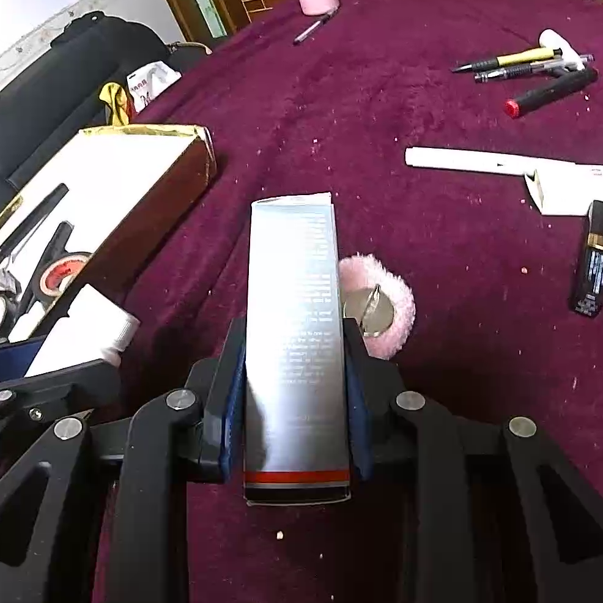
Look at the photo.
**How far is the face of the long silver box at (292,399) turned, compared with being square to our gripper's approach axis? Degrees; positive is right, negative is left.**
-5

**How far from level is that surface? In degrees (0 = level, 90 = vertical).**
20°

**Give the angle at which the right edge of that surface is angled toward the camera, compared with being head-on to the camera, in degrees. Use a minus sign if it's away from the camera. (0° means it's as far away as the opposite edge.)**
4

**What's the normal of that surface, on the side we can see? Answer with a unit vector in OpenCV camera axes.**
(-0.04, -0.27, -0.96)

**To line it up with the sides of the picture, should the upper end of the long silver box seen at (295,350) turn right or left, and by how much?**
0°

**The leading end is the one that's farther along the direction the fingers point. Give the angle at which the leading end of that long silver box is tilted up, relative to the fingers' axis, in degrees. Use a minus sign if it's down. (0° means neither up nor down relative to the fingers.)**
47

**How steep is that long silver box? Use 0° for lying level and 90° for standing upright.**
13°

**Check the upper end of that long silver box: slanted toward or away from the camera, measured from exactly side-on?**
away

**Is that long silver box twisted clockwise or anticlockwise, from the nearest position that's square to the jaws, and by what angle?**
0°

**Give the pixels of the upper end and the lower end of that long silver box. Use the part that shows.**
(295,193) and (295,503)

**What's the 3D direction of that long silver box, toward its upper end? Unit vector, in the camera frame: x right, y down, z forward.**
(-0.01, -0.95, 0.30)

